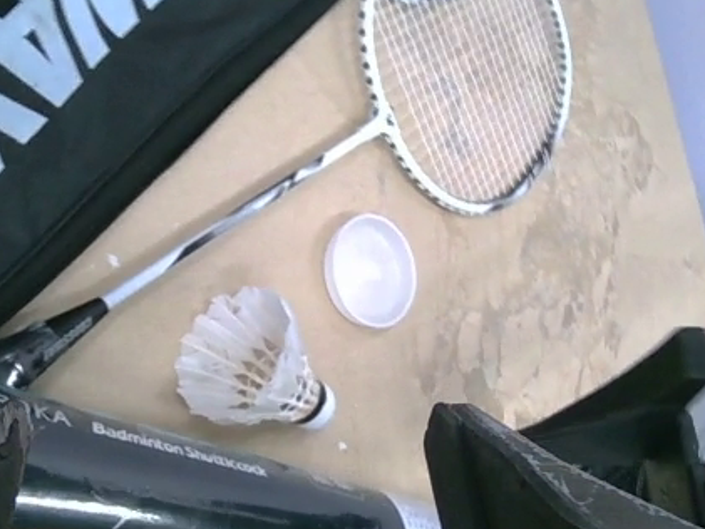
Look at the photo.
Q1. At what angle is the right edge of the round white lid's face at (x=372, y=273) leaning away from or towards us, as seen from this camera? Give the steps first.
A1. Normal (right, down, forward): (0.65, -0.16, -0.75)
Result: away by 42°

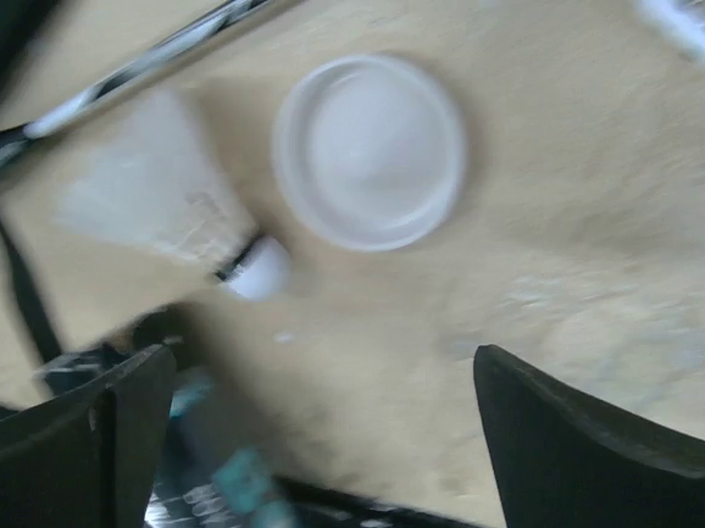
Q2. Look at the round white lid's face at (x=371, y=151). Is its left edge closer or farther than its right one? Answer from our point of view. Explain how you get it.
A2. Normal (right, down, forward): (-0.38, 0.40, -0.83)
Result: farther

